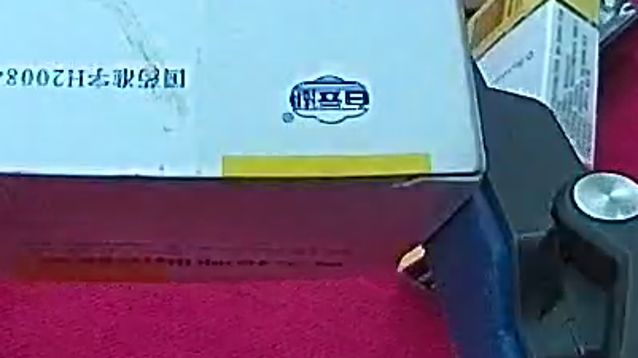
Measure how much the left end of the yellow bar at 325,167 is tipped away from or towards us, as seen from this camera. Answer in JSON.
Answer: {"direction": "towards", "degrees": 12}
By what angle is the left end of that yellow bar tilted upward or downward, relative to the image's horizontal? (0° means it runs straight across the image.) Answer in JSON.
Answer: {"direction": "down", "degrees": 1}
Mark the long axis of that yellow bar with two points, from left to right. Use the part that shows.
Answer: 220,166 and 430,164
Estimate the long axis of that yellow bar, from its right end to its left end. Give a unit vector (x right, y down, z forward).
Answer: [-0.98, 0.00, -0.20]
